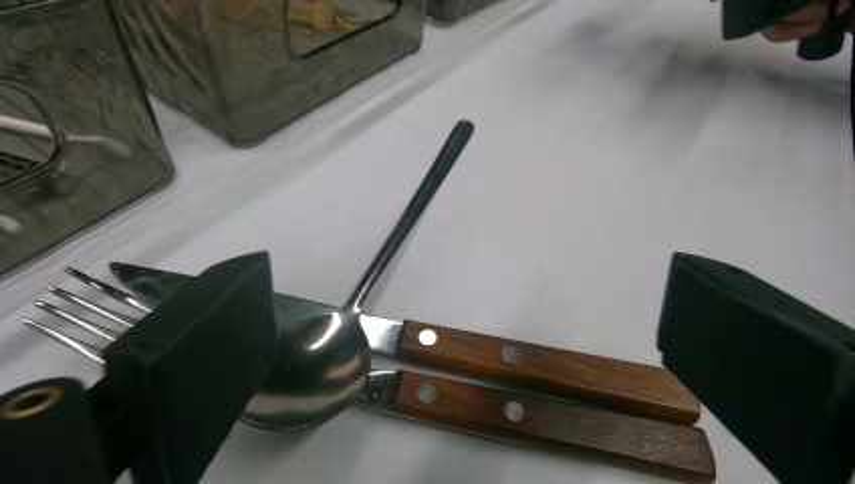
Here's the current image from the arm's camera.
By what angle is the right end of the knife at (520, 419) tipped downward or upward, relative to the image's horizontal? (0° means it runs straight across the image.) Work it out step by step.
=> Ends: right (714, 458); left (359, 386)
Result: Down by 11°
